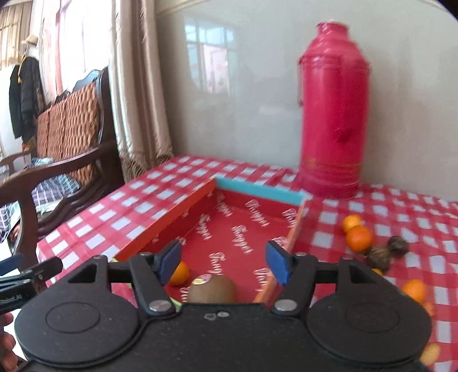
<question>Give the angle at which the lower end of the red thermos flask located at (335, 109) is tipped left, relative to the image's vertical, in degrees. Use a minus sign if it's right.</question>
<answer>2</answer>
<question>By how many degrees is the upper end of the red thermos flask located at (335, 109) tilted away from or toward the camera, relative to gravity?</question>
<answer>0 degrees</answer>
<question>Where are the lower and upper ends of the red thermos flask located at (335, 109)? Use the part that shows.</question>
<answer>(326, 197) and (331, 21)</answer>
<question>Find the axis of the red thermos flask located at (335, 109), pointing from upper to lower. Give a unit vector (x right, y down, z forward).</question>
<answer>(0.07, 0.89, 0.45)</answer>
